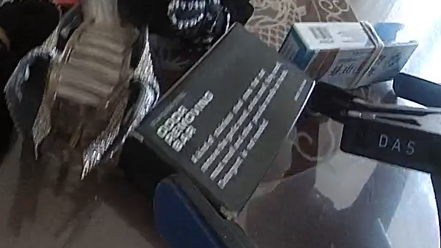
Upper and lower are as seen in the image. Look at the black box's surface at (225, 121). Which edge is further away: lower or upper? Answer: The upper edge.
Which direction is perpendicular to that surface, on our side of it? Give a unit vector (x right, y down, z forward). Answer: (0.41, -0.54, -0.74)
